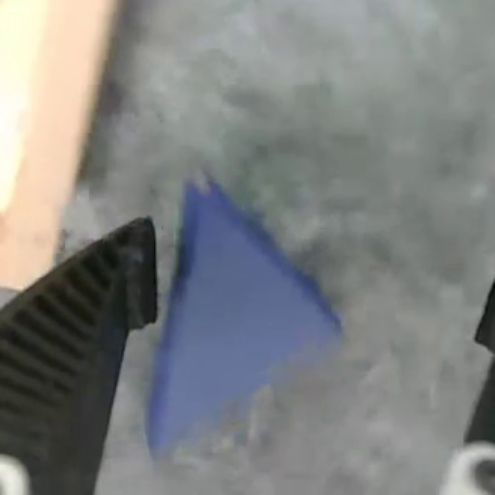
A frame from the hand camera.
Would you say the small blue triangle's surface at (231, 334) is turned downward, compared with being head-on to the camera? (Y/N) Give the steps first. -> Normal (right, down, forward): x=0.14, y=0.57, z=-0.81
Result: Y
